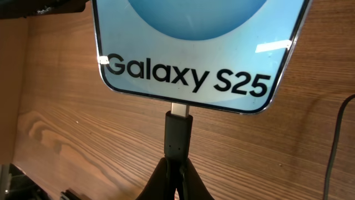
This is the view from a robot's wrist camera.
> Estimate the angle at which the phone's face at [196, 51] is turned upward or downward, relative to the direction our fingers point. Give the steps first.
Normal (right, down, forward): (-0.20, 0.43, -0.88)
Fingers: (0.00, -0.42, 0.91)
Result: 1 degree down
